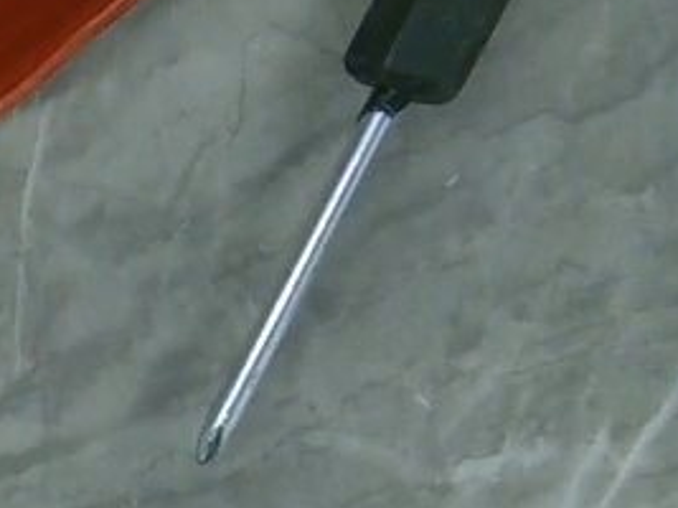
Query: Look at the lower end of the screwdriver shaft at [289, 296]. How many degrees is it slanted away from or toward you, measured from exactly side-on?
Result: 3 degrees away from me
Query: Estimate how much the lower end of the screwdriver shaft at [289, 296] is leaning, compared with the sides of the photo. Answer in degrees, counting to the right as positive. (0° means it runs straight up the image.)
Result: -28
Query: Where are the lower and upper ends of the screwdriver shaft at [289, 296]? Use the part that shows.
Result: [201, 463] and [387, 108]
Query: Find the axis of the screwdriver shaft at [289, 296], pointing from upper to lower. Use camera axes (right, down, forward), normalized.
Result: (-0.40, 0.92, 0.00)
